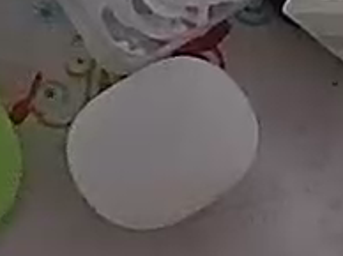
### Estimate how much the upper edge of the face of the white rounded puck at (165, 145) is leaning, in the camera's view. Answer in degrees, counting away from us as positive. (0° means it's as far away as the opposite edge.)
1

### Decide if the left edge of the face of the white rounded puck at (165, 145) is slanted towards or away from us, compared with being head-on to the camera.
Towards

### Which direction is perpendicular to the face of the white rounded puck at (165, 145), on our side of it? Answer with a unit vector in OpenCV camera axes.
x=0.23, y=-0.03, z=-0.97

